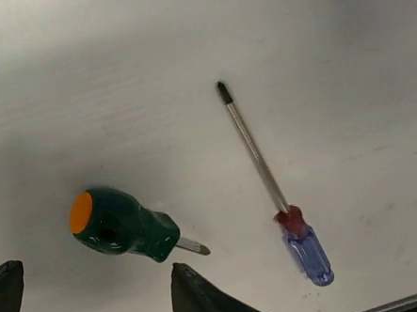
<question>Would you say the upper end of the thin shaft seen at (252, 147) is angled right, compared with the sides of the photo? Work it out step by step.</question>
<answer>Ends: upper (218, 82); lower (285, 213)
Result: No</answer>
